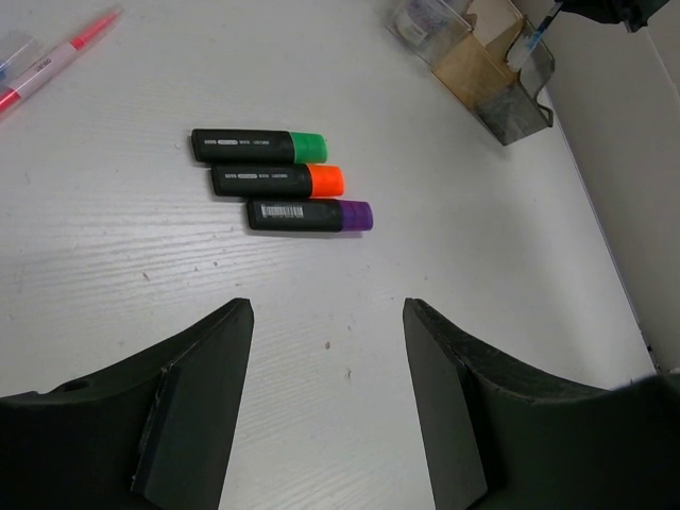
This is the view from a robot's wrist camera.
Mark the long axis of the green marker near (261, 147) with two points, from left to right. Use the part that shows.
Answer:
(192, 146) and (326, 148)
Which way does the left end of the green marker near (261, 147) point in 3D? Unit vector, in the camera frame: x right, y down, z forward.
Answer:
x=-0.82, y=0.13, z=-0.56
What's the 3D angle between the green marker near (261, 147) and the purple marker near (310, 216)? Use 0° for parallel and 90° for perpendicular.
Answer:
5 deg
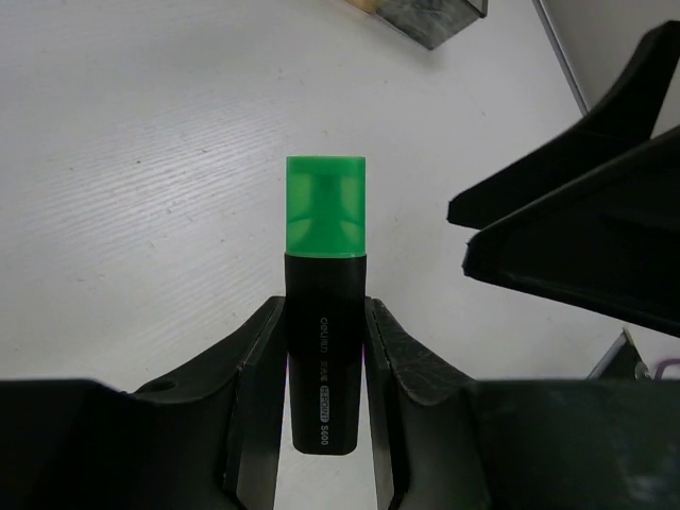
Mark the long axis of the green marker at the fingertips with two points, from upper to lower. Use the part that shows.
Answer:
(327, 156) and (324, 454)
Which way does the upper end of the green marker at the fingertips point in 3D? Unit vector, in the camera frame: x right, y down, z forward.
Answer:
x=0.02, y=-0.99, z=-0.17
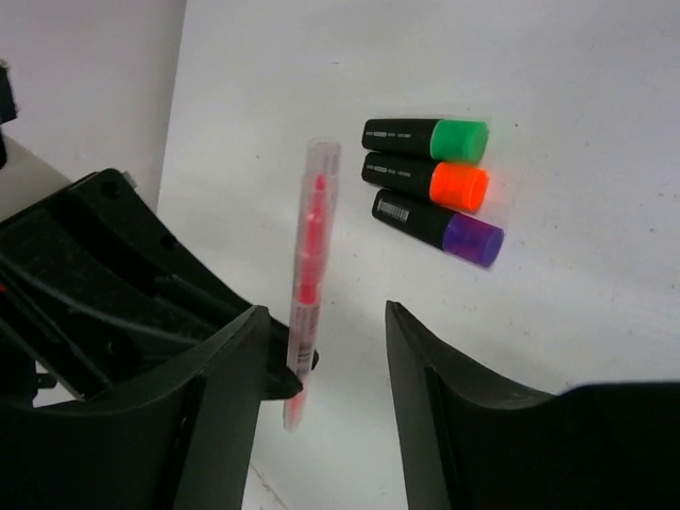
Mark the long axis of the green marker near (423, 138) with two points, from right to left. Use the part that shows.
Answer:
(486, 143) and (363, 134)
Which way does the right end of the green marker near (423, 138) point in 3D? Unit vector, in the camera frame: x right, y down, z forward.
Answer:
x=0.62, y=0.26, z=-0.74
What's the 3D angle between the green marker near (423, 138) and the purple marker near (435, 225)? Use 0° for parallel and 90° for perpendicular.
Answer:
6 deg
